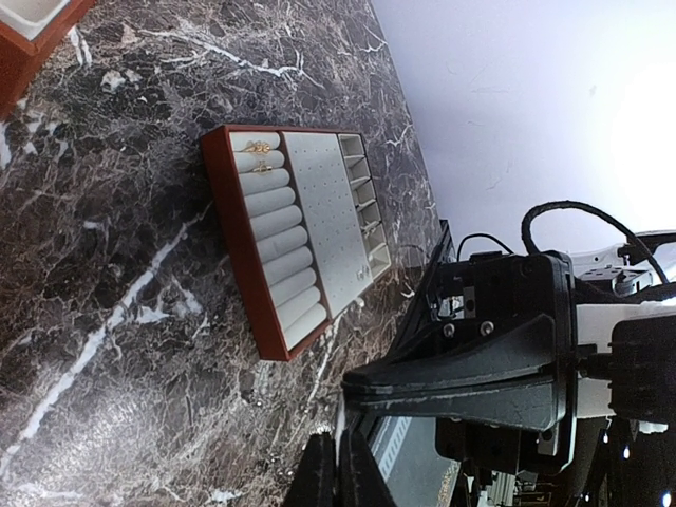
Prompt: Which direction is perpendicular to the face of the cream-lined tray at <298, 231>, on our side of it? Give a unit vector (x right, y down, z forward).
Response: [0.86, -0.13, -0.50]

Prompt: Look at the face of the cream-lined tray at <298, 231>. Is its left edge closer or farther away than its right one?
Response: closer

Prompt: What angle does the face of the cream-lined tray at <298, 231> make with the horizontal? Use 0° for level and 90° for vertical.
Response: 0 degrees

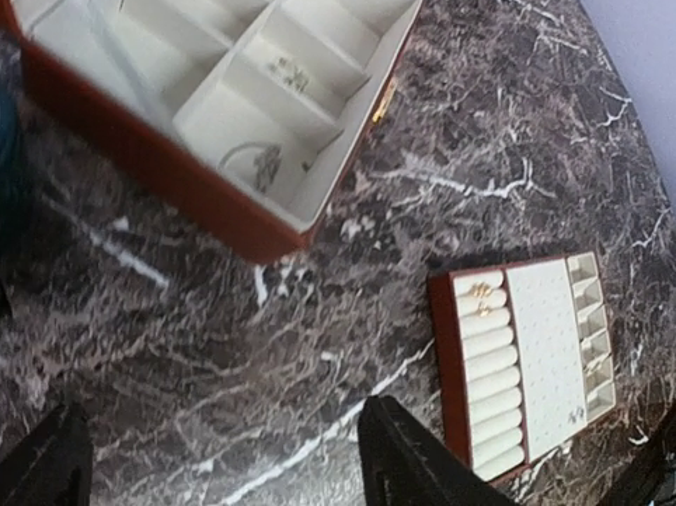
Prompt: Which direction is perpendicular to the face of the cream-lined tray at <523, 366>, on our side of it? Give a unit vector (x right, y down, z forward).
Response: [0.50, -0.22, -0.84]

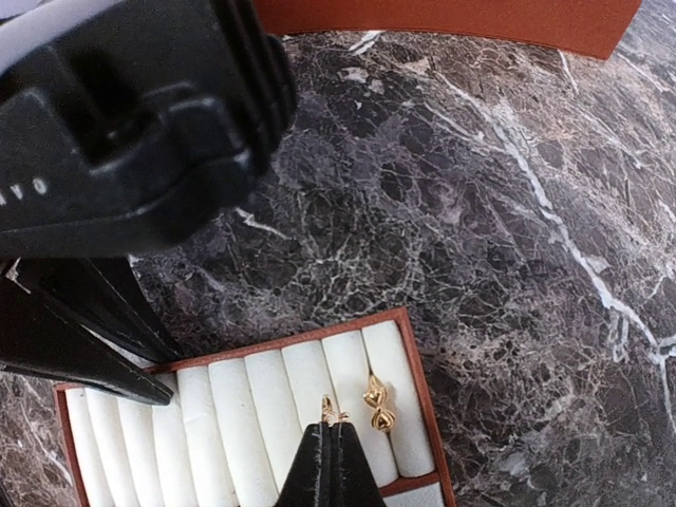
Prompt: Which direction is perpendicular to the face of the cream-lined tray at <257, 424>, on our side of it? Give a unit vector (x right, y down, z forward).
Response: [-0.08, -0.33, -0.94]

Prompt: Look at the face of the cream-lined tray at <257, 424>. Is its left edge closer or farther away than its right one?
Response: farther away

